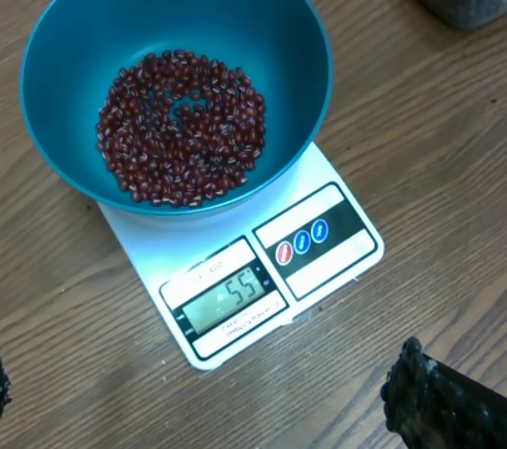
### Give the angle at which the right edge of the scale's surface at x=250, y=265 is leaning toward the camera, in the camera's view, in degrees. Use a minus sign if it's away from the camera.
-7

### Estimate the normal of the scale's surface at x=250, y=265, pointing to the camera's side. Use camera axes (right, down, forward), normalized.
(0.13, -0.19, -0.97)

